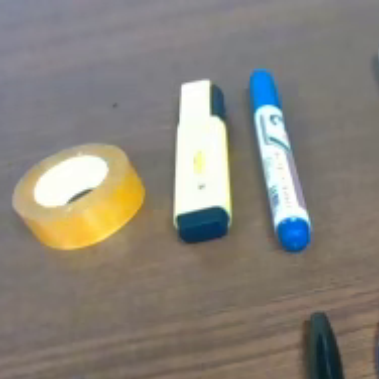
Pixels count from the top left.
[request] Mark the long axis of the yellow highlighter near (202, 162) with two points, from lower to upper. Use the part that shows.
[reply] (203, 241) and (201, 79)
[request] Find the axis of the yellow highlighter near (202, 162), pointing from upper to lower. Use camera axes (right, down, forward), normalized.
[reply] x=-0.03, y=0.63, z=-0.78
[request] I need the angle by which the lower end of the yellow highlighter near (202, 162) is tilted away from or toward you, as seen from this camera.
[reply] 54° toward
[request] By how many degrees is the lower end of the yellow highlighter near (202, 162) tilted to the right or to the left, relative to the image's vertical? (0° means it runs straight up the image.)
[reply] 1° right
